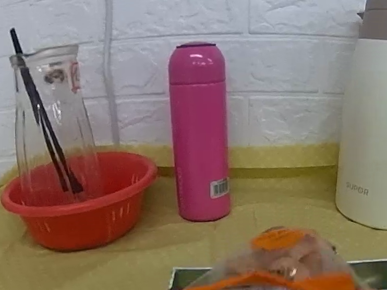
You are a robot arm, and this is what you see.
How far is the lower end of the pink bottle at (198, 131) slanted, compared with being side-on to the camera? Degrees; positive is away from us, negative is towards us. 11
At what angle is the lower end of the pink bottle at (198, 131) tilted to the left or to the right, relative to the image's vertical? 3 deg right
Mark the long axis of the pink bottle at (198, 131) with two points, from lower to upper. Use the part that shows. (203, 221) and (195, 42)
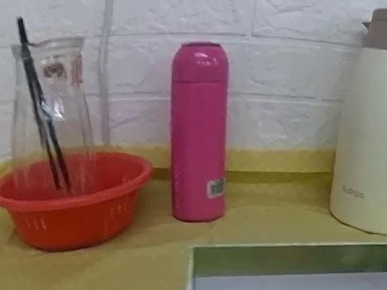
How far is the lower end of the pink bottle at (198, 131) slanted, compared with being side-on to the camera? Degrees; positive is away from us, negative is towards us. 8
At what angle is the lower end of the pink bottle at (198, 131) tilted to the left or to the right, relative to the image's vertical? 1 deg left
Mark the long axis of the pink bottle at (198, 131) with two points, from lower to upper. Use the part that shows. (198, 221) and (200, 42)
